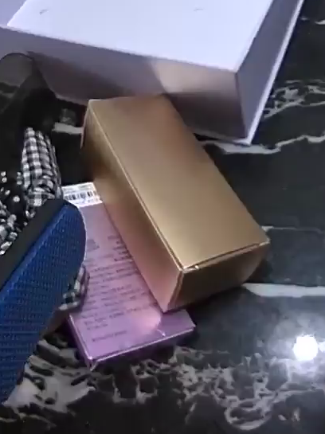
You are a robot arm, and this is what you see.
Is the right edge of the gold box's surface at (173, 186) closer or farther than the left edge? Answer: Farther.
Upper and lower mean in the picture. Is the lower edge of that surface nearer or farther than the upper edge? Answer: Nearer.
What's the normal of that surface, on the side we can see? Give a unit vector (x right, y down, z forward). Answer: x=0.21, y=-0.60, z=-0.77
